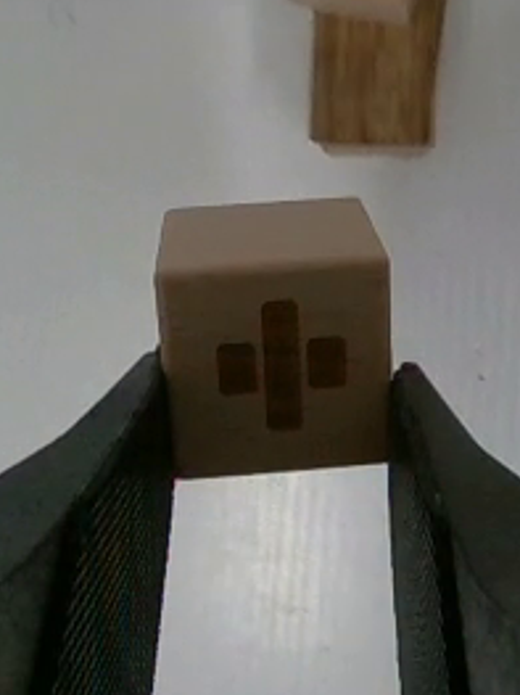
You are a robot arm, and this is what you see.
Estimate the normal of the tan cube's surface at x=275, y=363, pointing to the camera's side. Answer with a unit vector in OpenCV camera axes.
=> [0.03, 0.41, -0.91]
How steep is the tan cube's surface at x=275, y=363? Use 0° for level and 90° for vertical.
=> 19°
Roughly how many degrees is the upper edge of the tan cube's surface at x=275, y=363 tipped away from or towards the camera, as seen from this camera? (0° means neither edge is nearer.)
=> 25° towards the camera
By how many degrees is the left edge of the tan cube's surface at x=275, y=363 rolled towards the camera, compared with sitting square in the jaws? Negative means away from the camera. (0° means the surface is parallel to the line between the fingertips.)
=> 6
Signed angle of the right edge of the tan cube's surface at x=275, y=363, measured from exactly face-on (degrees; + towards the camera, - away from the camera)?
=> -3
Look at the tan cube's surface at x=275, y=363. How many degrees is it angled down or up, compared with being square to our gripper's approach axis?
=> 31° up
